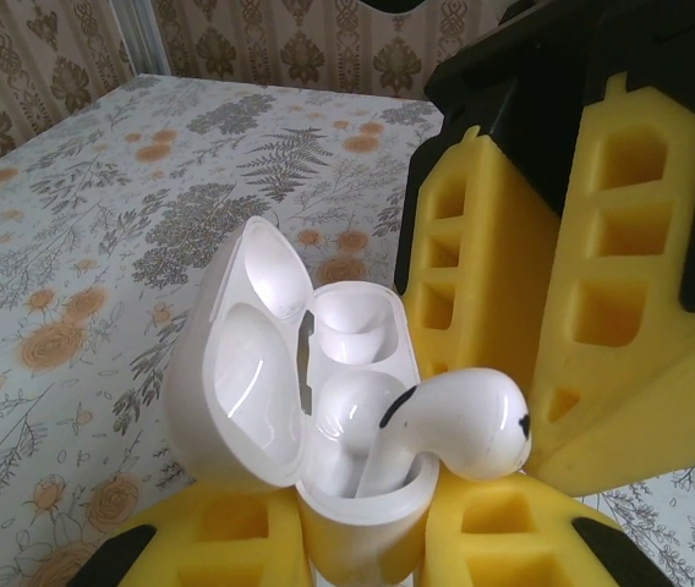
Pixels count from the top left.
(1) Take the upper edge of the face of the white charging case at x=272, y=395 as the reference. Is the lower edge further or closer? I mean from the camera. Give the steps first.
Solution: Normal (right, down, forward): [0.81, -0.42, -0.41]
Result: closer
